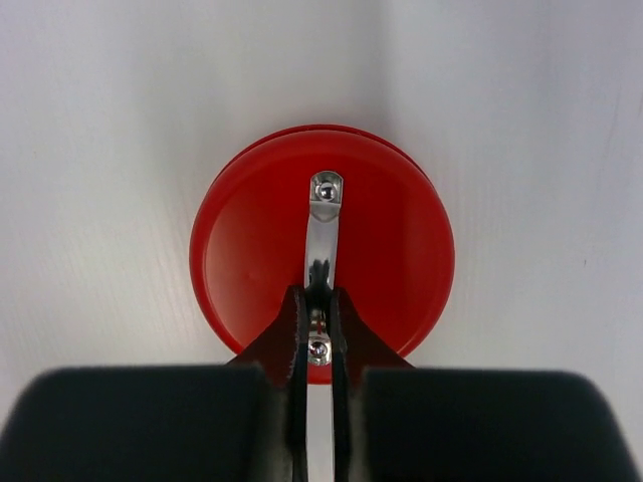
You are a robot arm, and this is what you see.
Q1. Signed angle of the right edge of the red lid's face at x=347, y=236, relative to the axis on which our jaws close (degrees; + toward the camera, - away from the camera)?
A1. 2

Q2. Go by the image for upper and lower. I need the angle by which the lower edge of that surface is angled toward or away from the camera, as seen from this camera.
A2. Away by 16 degrees

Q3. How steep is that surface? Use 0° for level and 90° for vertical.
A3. 3 degrees

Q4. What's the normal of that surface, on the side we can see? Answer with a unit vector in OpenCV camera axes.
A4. [-0.04, 0.29, -0.96]

